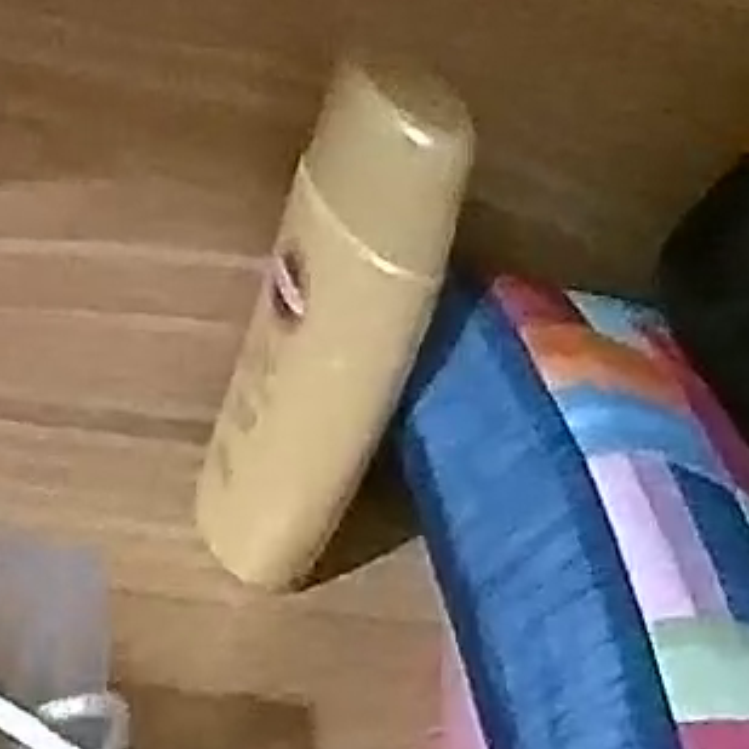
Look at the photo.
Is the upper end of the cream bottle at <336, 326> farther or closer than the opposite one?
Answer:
closer
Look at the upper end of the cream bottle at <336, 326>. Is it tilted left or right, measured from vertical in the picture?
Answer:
right
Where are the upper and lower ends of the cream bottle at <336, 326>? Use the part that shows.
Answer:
<416, 69> and <236, 578>
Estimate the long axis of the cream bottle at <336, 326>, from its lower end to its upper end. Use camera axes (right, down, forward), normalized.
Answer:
(0.35, -0.79, -0.50)
